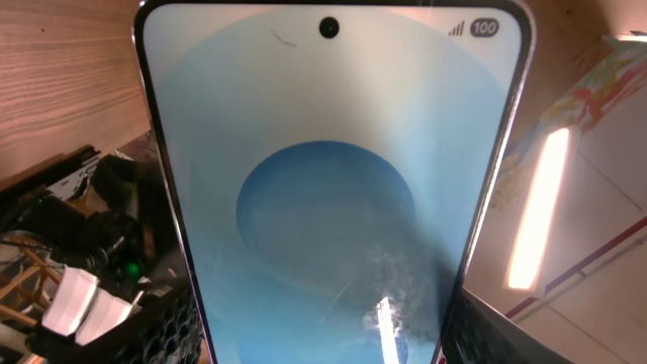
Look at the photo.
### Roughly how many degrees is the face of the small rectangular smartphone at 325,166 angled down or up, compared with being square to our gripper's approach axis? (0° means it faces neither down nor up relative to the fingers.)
up by 1°

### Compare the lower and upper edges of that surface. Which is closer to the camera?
upper

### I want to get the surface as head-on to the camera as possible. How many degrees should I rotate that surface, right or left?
turn it right by 2°

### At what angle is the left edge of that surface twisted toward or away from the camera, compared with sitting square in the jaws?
away by 2°

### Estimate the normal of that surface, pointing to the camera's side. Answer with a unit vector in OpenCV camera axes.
(-0.04, 0.42, -0.91)

